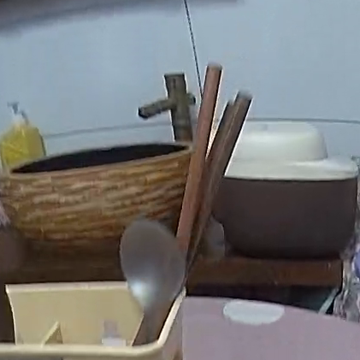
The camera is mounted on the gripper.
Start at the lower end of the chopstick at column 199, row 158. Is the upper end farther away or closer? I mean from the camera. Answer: Farther away
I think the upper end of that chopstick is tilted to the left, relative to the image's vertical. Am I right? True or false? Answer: False
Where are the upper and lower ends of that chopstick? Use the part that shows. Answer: column 214, row 63 and column 181, row 253
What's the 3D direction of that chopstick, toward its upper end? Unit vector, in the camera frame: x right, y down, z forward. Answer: [0.20, -0.97, 0.13]
